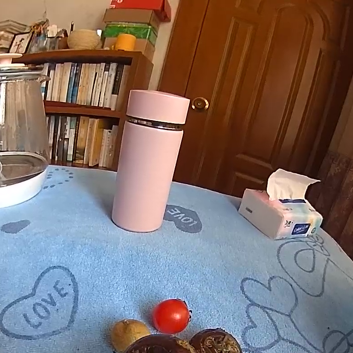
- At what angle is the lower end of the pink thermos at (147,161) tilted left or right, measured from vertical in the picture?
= 11 degrees left
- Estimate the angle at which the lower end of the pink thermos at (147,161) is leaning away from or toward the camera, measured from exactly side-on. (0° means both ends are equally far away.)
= 15 degrees away
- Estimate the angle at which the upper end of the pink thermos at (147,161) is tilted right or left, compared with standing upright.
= 1 degree left
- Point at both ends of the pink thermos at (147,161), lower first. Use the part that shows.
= (134,232) and (161,91)
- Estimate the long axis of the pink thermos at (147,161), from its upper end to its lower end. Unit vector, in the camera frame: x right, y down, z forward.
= x=-0.22, y=0.94, z=0.28
